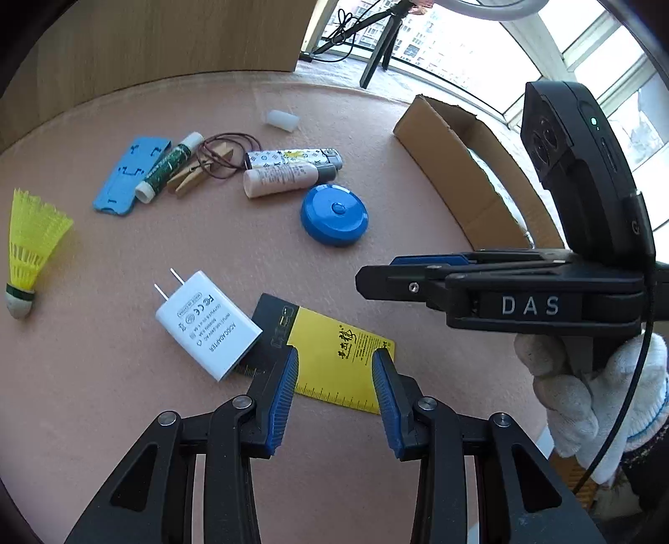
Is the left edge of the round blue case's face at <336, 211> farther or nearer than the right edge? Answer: nearer
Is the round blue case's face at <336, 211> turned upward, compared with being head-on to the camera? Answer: yes
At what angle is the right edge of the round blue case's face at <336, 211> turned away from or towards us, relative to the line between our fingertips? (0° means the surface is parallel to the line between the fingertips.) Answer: away by 21 degrees
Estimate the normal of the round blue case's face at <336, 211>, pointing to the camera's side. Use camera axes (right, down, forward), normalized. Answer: (0.37, -0.38, -0.85)
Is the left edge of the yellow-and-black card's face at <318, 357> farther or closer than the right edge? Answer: closer
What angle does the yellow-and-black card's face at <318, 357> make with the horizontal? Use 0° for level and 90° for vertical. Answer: 1 degree
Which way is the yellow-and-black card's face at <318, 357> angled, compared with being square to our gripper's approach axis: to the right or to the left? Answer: right
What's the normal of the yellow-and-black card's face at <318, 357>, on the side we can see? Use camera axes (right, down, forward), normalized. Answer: (0.34, -0.39, -0.85)
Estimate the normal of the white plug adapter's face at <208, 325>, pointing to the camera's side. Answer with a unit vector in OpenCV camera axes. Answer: (0.37, -0.39, -0.85)
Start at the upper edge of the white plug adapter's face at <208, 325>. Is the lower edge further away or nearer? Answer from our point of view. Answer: nearer
